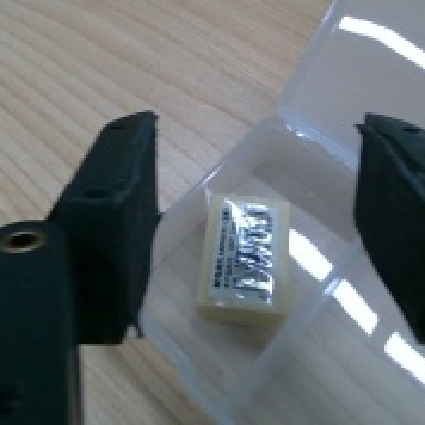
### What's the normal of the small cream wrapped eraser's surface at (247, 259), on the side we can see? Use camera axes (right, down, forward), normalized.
(-0.01, -0.53, -0.85)

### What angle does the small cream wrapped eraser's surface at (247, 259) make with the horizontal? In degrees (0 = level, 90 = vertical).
3°.

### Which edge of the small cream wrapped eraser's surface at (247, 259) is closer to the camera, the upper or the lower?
Lower.

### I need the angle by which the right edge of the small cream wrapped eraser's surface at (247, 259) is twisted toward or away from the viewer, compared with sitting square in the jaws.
1° toward.

